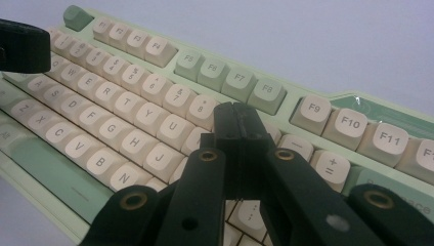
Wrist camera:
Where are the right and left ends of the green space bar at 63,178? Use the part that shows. 102,210 and 20,142
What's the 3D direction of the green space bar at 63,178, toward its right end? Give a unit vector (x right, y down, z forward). [0.85, 0.40, -0.35]
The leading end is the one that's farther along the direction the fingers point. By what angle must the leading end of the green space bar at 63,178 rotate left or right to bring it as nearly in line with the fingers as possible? turn it right by 61°
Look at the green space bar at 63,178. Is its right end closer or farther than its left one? closer
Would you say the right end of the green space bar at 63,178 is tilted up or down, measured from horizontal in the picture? down
